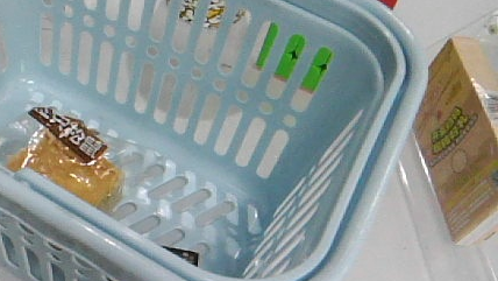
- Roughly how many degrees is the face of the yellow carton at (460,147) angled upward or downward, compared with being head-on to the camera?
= up by 8°
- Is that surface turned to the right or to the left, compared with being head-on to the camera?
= left
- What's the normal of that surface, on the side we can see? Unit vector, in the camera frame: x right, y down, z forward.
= (-0.95, -0.07, -0.30)
